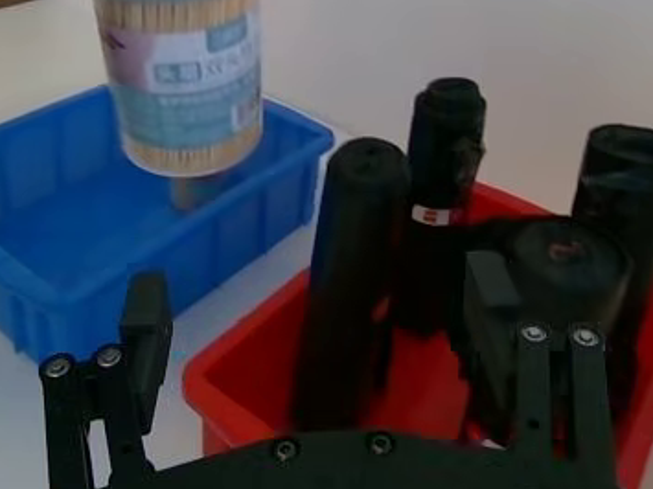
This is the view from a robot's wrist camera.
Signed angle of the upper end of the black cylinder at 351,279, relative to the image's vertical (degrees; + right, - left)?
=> 10
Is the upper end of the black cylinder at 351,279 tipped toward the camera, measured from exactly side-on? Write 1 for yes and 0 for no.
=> 1
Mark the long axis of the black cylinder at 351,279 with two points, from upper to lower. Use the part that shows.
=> 375,138 and 325,435
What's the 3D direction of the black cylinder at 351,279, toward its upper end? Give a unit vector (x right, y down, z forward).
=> [0.12, -0.77, -0.63]
